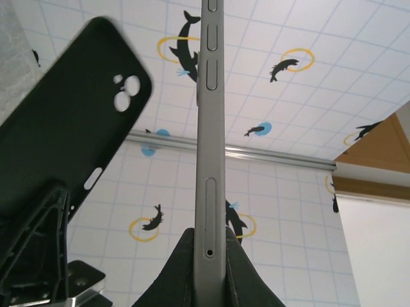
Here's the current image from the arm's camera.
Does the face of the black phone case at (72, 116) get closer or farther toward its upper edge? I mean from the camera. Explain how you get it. Normal (right, down, forward): [0.84, 0.33, -0.43]
Result: closer
